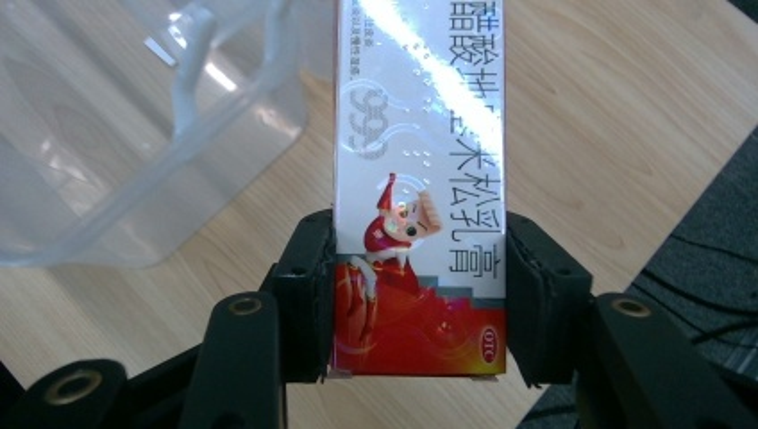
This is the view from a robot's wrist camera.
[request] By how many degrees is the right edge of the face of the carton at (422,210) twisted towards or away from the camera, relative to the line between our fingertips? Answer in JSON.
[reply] {"direction": "towards", "degrees": 2}
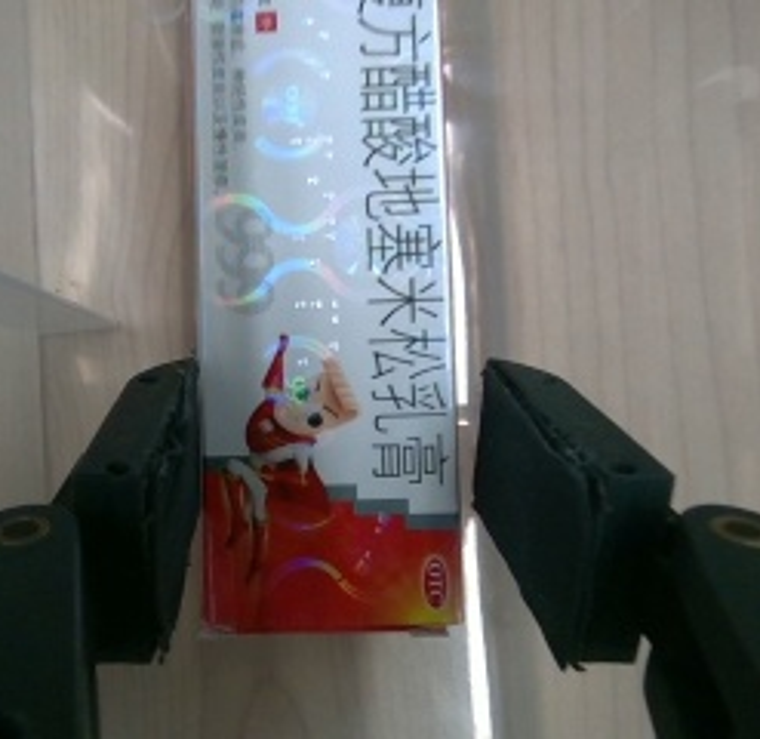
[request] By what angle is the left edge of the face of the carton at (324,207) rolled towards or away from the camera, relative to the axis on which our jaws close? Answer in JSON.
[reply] {"direction": "away", "degrees": 4}
